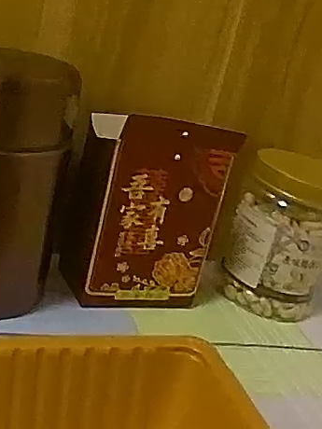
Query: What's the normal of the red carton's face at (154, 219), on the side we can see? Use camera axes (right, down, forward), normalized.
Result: x=0.41, y=0.42, z=-0.81
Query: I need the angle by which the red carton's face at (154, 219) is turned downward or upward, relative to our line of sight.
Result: 28° downward
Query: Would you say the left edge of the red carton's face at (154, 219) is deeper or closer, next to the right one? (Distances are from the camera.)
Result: closer
